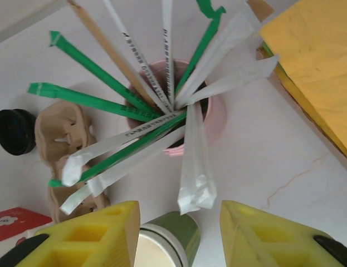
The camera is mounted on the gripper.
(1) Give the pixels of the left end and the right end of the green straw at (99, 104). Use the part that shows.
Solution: (29, 84) and (157, 120)
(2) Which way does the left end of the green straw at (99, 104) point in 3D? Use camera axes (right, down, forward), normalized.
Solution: x=-0.81, y=-0.21, z=-0.55
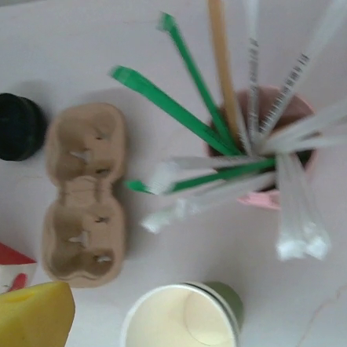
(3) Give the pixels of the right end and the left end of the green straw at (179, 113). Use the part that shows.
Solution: (237, 157) and (115, 64)
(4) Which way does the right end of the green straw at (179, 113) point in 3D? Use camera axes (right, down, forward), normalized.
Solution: x=0.74, y=0.44, z=0.51
